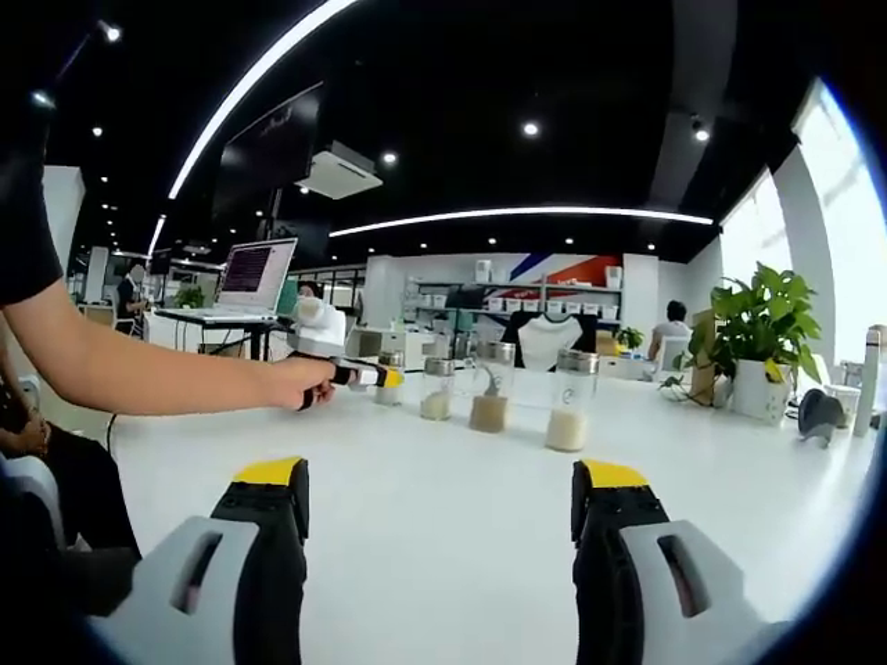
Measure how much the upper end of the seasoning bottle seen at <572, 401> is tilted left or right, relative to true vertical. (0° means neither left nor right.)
0°
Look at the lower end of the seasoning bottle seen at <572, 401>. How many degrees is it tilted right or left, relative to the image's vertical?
Left by 10°
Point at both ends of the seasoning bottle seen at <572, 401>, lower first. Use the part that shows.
<562, 451> and <579, 350>
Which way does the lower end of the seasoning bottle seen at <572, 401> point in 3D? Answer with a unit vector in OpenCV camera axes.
(-0.09, 1.00, 0.02)
